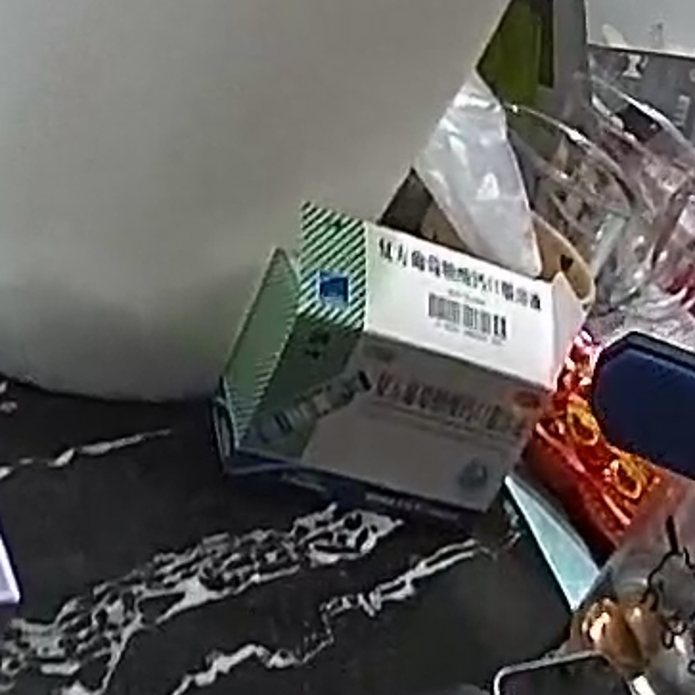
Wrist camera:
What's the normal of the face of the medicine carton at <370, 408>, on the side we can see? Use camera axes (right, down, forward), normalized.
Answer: x=0.24, y=0.60, z=-0.76
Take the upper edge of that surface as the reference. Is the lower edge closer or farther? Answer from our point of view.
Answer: farther
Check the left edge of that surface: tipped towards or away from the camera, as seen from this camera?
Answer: towards the camera
